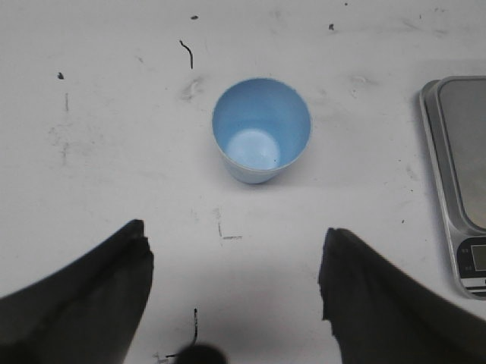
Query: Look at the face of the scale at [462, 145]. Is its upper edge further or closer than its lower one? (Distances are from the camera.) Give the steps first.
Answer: Normal (right, down, forward): [0.01, -0.23, -0.97]
Result: Further.
